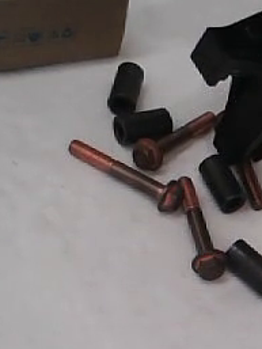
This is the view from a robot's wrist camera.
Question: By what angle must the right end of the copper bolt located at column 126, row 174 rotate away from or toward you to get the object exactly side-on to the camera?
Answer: Turn it 19 degrees away from me

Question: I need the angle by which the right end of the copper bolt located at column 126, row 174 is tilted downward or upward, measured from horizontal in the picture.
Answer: 28 degrees down

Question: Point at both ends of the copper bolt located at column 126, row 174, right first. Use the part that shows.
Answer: column 180, row 203 and column 70, row 144

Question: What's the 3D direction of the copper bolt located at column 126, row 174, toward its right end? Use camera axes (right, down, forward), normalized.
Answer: [0.84, 0.44, -0.32]

